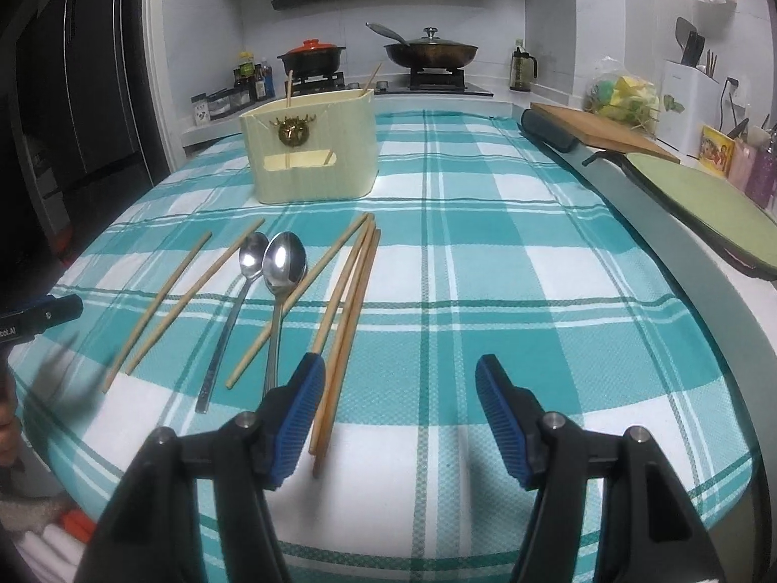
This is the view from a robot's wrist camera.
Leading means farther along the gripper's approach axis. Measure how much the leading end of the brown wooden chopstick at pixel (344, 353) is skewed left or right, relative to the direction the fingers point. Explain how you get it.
Ends: upper (378, 228); lower (315, 476)
Axis, lower to upper (right, down, forward): x=0.12, y=-0.67, z=0.73
Fingers: x=0.03, y=-0.30, z=0.95
Result: 6 degrees right.
